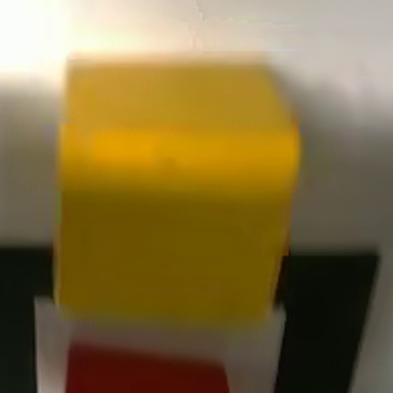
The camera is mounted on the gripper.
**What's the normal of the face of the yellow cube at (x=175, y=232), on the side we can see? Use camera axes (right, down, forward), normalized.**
(0.09, 0.48, -0.87)

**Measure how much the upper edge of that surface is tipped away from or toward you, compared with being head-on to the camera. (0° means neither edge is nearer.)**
31 deg toward me

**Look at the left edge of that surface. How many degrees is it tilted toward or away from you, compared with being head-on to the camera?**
5 deg toward me

